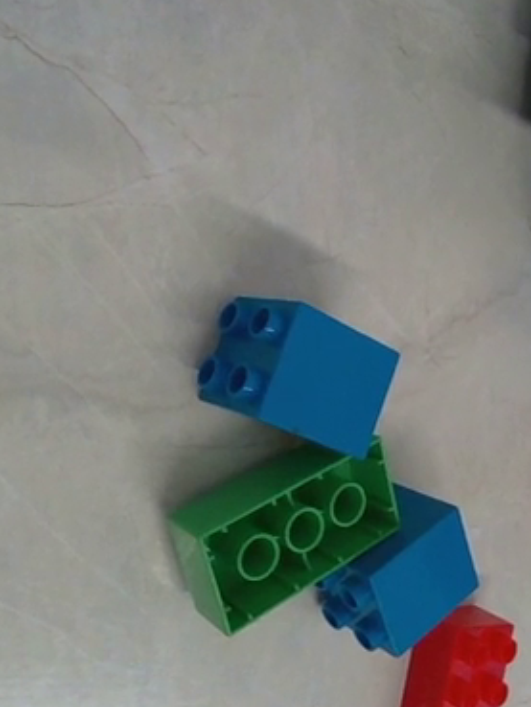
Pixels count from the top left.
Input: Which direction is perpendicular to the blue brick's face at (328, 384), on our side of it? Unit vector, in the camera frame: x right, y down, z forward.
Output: [0.52, 0.10, -0.85]
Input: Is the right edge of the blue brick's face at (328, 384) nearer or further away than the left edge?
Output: Further away.
